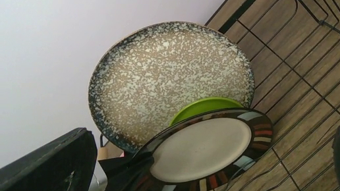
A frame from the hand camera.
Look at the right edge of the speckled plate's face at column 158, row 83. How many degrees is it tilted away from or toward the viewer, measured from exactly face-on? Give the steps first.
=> Normal (right, down, forward): [0.11, 0.57, -0.81]
Result: Away by 5°
